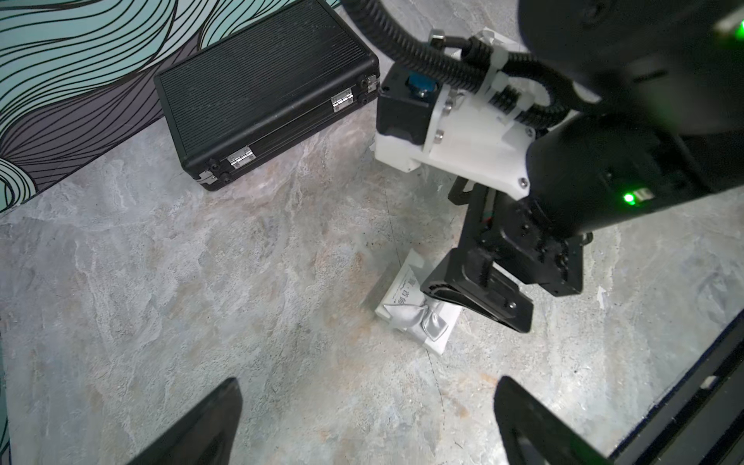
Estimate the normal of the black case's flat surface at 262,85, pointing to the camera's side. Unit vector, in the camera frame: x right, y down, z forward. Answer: (-0.10, -0.37, -0.92)
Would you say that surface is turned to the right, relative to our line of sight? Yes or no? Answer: No
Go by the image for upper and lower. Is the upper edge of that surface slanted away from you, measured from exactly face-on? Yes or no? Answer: Yes
